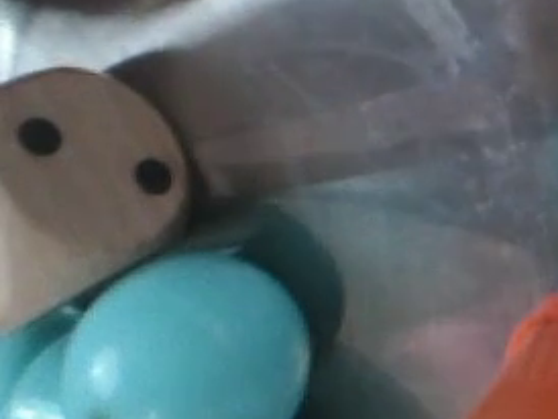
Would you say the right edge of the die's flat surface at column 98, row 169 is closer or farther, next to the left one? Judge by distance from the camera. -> Farther
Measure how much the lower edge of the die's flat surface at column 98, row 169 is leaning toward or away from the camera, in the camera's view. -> 10 degrees toward the camera
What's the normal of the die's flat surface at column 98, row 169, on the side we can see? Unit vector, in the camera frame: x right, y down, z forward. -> x=0.49, y=-0.13, z=-0.86
